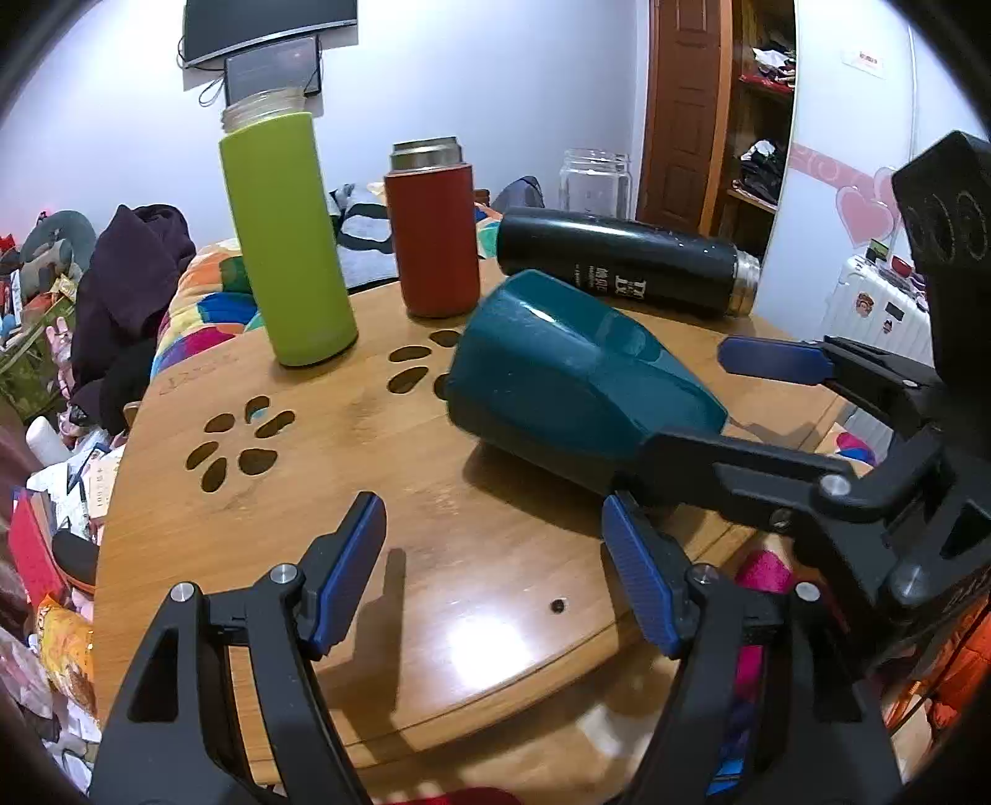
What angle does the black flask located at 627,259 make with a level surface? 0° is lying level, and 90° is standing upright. 5 degrees
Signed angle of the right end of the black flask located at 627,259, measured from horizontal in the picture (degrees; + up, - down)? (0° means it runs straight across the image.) -15
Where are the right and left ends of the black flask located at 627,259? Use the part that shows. 754,300 and 495,232
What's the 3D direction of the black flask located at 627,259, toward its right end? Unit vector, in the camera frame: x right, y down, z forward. x=0.91, y=0.30, z=-0.30
